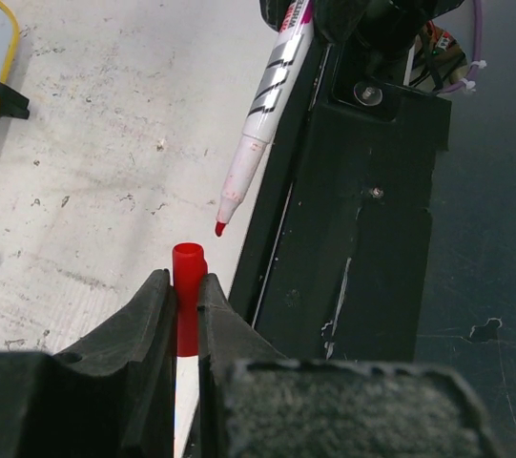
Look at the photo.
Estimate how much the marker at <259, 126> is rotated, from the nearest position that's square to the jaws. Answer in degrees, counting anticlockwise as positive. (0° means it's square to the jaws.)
-25
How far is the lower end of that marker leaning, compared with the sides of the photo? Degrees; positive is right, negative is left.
-22
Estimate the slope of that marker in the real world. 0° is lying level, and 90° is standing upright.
32°
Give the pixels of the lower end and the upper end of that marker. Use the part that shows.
<215, 235> and <311, 0>
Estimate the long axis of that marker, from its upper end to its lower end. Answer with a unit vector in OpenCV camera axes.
x=-0.39, y=0.90, z=0.17
